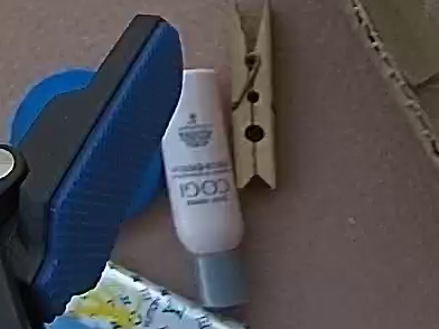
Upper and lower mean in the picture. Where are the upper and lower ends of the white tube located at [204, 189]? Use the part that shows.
[193, 69] and [220, 307]
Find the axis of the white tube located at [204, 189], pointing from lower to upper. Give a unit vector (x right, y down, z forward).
(-0.08, -0.99, -0.08)
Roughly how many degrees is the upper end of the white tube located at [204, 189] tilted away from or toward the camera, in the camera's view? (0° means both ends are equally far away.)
7 degrees toward the camera
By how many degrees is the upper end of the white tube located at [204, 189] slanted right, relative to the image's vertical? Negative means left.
-7
